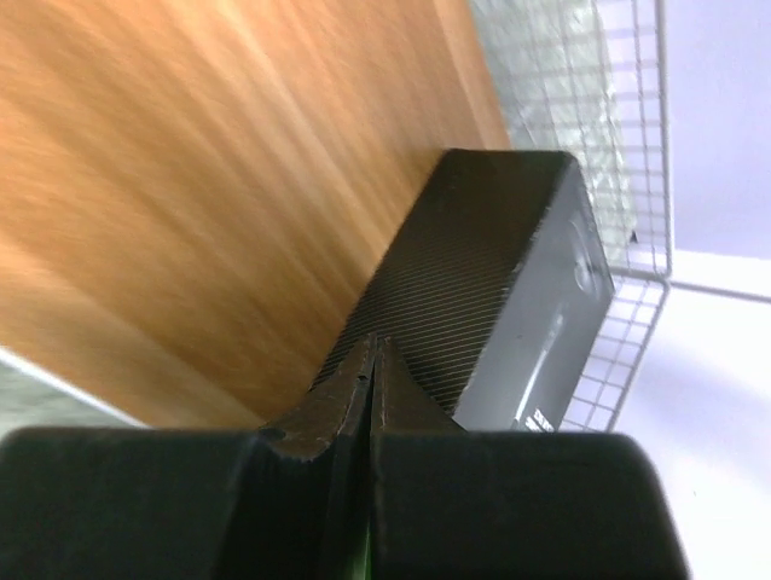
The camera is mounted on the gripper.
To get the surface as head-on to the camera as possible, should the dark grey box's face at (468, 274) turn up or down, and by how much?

turn it 31 degrees down

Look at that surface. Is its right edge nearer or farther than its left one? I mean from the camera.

nearer

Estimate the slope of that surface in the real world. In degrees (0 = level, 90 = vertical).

84 degrees

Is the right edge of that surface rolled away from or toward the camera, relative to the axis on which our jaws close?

toward

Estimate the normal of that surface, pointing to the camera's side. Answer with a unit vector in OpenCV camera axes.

[-0.41, -0.48, -0.78]

